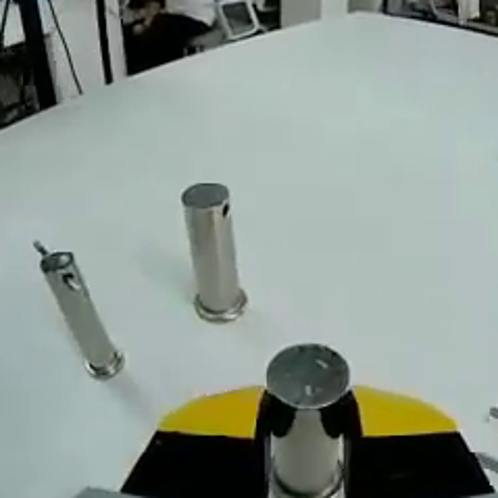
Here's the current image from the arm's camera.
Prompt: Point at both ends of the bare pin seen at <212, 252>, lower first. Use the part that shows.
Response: <223, 321> and <203, 183>

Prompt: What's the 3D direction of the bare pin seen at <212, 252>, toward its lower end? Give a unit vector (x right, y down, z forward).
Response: (0.06, 0.78, 0.62)

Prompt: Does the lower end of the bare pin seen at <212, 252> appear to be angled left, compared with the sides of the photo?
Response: no

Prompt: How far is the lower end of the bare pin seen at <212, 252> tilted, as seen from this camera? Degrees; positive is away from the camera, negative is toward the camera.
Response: 39

